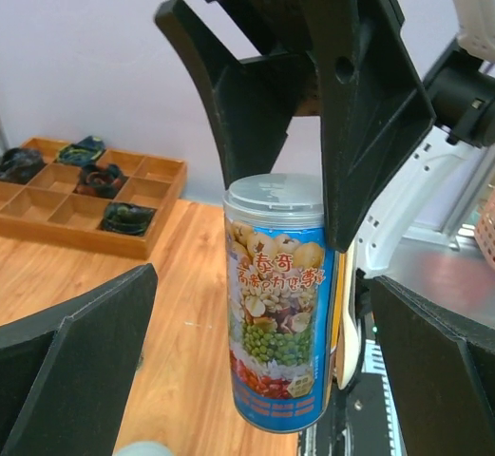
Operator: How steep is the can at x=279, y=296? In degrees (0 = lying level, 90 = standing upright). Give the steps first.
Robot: Ends: upper x=275, y=174; lower x=283, y=432
Axis, lower to upper (right, down, forward): (-0.06, -0.93, -0.37)
Up: (0.10, -0.75, -0.66)
Result: 69°
